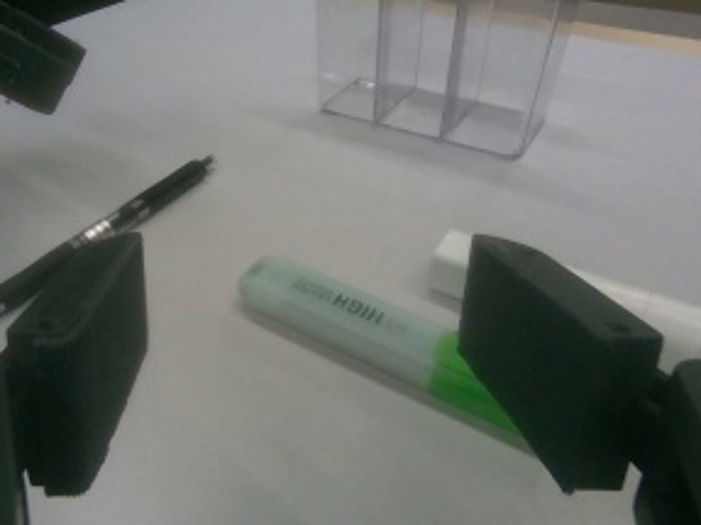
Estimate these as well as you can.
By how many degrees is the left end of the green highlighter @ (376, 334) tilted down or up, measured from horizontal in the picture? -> 28 degrees up
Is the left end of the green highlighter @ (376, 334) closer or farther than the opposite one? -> farther
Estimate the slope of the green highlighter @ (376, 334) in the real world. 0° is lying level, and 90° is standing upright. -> 2 degrees
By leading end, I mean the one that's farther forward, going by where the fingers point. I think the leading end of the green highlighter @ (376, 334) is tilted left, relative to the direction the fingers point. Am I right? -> yes
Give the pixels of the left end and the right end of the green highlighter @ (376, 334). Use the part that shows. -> (247, 265) and (525, 414)
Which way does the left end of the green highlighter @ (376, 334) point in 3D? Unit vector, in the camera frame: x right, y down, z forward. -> (-0.85, -0.40, 0.34)
